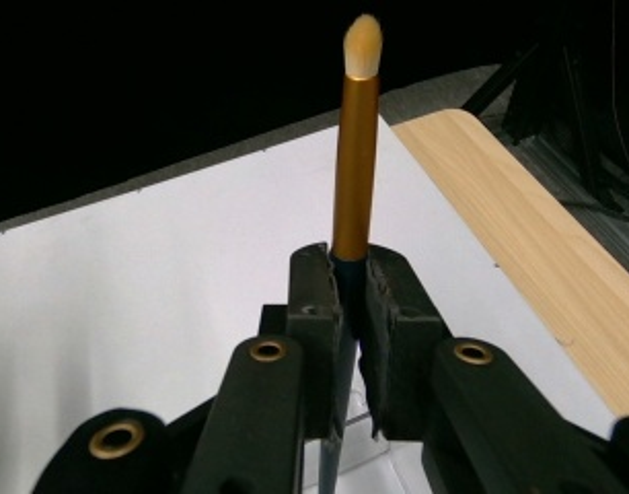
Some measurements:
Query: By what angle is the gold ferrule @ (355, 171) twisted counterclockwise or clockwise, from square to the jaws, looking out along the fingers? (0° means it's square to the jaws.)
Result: 1° CW
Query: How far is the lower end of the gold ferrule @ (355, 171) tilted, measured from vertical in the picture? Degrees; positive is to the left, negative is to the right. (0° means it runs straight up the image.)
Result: 5
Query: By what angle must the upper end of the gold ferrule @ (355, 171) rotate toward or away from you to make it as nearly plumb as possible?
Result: Turn it 31° toward me
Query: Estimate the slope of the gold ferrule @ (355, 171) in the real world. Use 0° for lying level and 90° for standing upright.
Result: 59°
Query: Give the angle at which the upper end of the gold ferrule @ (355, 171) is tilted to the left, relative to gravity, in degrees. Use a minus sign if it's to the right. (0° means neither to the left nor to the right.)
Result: -2
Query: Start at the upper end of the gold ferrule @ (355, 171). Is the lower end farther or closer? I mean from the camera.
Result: Farther
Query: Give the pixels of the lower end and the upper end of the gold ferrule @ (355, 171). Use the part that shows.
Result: (348, 260) and (363, 76)
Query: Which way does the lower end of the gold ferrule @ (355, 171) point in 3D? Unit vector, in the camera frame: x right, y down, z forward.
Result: x=-0.04, y=0.90, z=0.43
